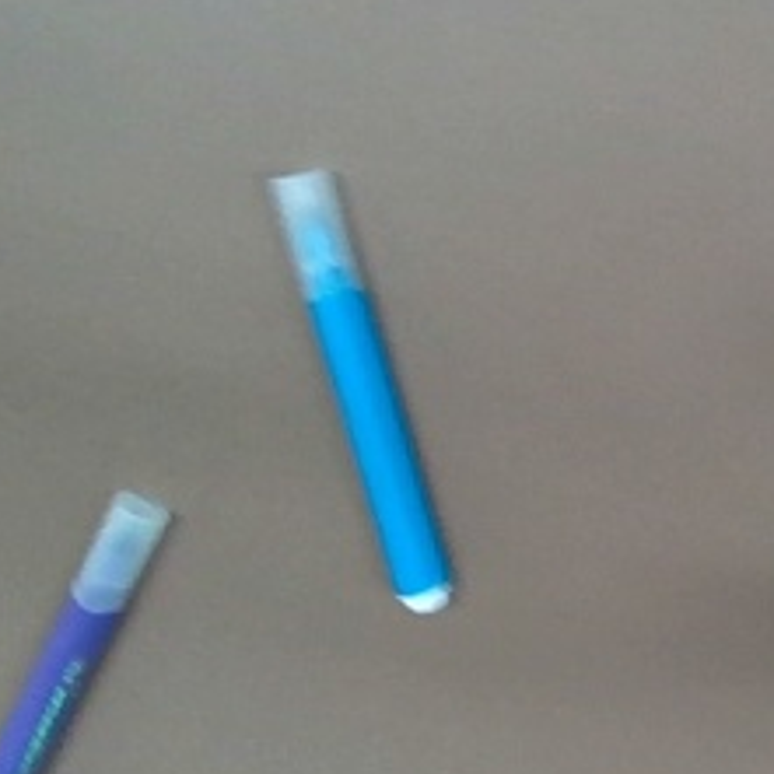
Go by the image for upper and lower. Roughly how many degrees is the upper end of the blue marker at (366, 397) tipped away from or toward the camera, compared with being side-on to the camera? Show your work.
Ends: upper (299, 174); lower (432, 612)
Axis, lower to upper (right, down, forward): x=-0.27, y=-0.95, z=-0.12
Result: 7° toward
